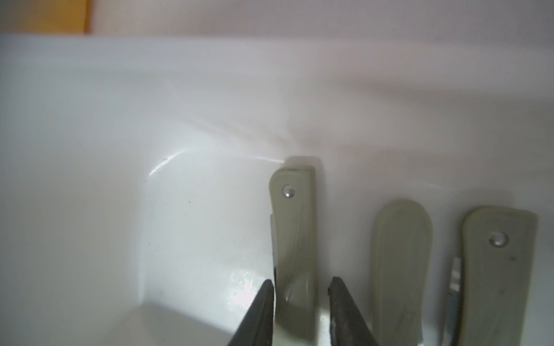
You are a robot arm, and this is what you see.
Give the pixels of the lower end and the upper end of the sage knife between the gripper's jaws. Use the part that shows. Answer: 296,344 and 294,166
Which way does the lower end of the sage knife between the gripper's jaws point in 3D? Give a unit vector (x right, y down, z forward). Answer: [0.00, 0.99, -0.11]
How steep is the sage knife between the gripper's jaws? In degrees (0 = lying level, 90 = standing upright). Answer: 10°.
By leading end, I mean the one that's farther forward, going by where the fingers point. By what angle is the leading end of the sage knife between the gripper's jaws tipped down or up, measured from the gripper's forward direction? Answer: Up by 58°.
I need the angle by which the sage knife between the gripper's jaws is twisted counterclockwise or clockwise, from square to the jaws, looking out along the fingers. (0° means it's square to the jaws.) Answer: Counterclockwise by 1°.
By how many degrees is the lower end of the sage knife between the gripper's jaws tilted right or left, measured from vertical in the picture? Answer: Right by 1°.
